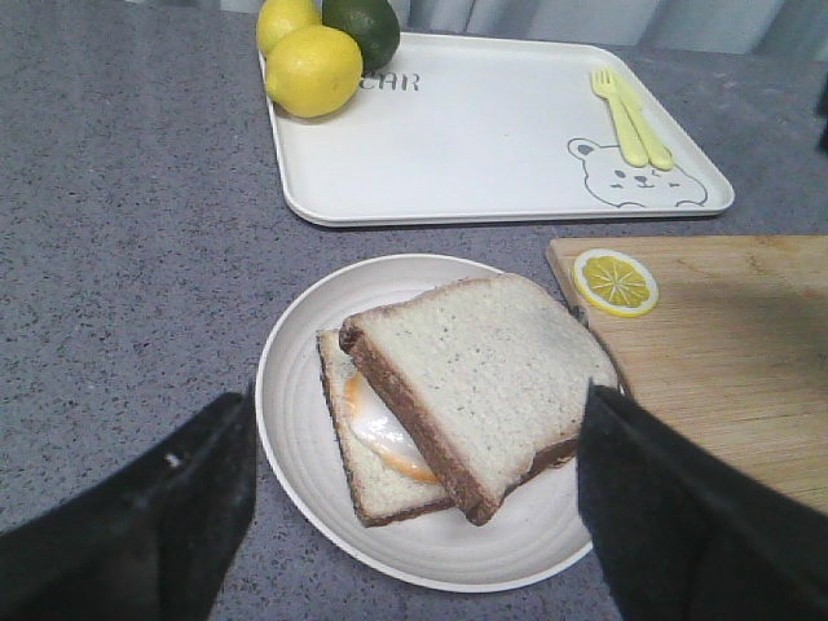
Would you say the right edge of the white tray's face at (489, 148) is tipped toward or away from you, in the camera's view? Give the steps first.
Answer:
Normal (right, down, forward): (0.18, -0.64, -0.75)
Result: Away
